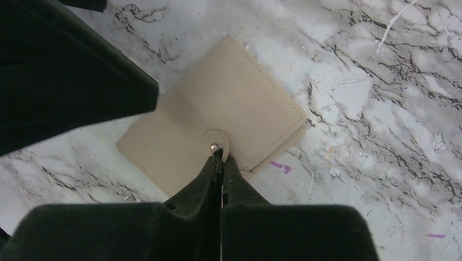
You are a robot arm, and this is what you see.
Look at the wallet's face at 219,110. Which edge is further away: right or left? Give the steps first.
Normal (right, down, forward): x=-0.11, y=0.13, z=-0.99
Result: the left edge
